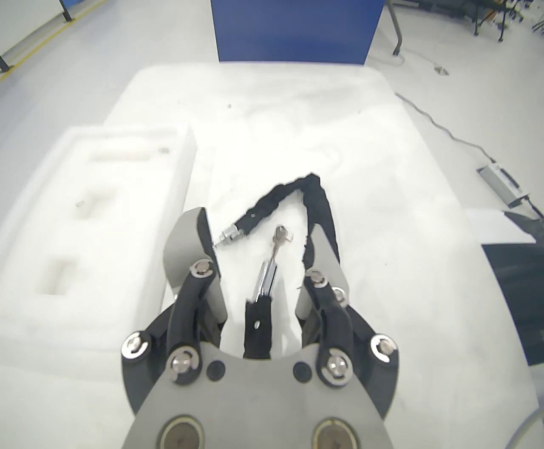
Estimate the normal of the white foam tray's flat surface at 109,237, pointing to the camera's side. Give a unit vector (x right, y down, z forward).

(0.03, -0.51, -0.86)

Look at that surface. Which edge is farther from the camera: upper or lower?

The upper edge.

